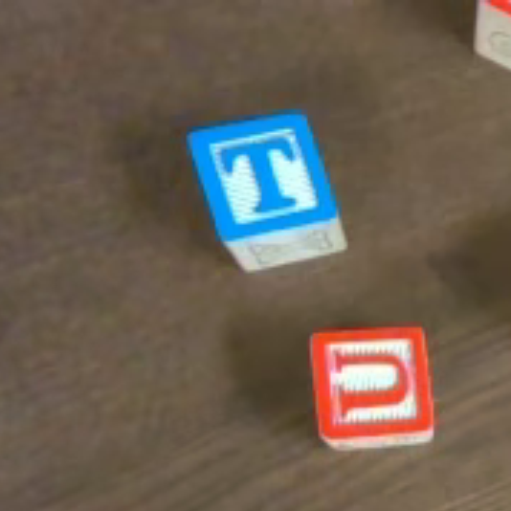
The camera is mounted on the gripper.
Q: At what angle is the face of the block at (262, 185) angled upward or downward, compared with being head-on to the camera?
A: Upward by 19°
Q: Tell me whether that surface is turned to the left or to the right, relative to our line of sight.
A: To the left
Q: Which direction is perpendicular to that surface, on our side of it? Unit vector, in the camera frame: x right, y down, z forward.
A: x=-0.15, y=-0.27, z=-0.95
